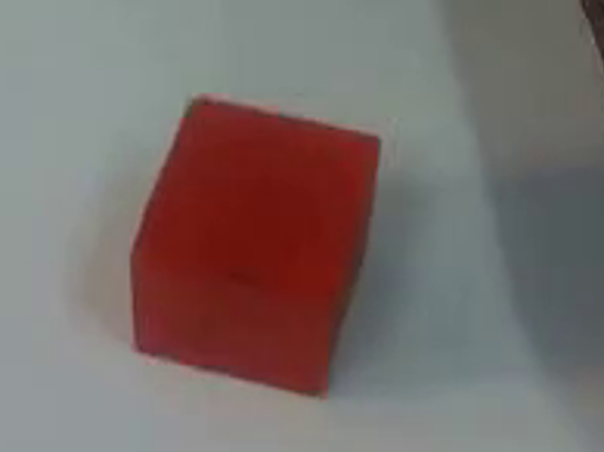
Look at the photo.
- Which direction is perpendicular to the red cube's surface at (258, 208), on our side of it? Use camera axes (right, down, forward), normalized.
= x=0.02, y=-0.54, z=-0.84
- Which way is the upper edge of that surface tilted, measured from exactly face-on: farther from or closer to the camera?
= farther
